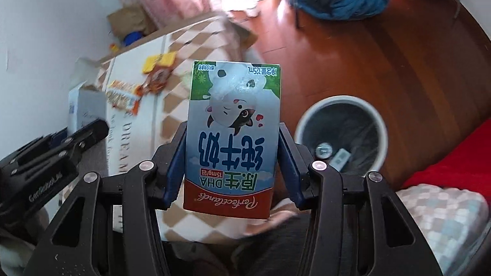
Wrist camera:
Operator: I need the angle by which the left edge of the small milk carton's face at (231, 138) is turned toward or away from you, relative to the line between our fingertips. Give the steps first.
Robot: Normal (right, down, forward): x=-0.01, y=0.12, z=-0.99
Line between the fingertips: x=1.00, y=-0.01, z=0.07
Result: Away from me by 5 degrees.
